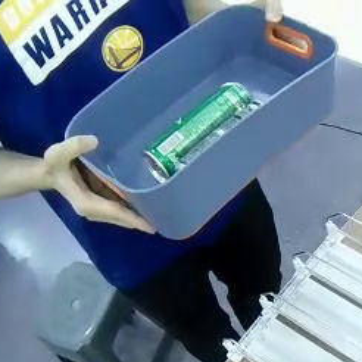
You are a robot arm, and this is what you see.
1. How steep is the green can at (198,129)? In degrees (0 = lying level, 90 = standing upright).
4°
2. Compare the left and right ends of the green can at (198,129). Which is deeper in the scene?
the right end
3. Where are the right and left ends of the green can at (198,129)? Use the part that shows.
(247,89) and (151,172)
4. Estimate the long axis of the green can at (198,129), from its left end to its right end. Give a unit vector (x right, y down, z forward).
[0.73, -0.67, 0.16]
